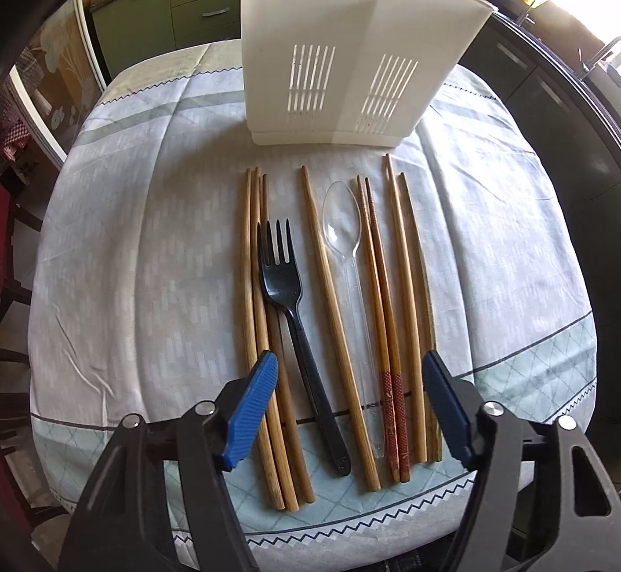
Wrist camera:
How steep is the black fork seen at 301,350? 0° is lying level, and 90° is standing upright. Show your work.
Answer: Ends: lower 348,474; upper 264,222
Axis, upper to lower (right, down, forward): [0.29, 0.94, -0.18]
Up: [0.08, -0.24, -0.97]
Result: 2°.
